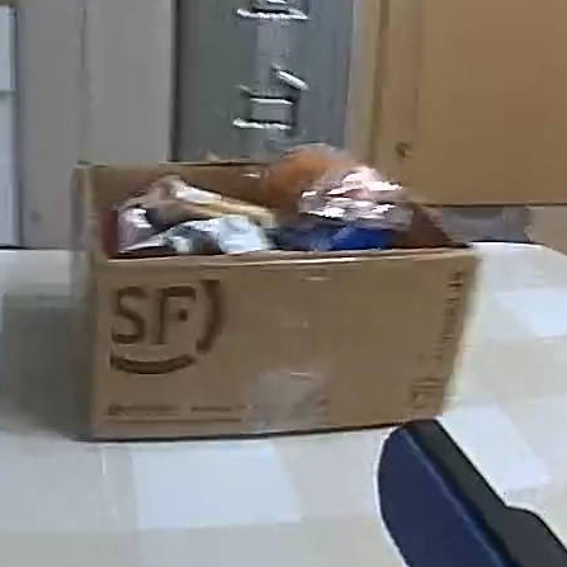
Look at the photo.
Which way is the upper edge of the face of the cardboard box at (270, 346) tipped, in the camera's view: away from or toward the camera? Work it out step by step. Normal (right, down, forward): (0.24, 0.44, -0.86)
Result: Toward the camera
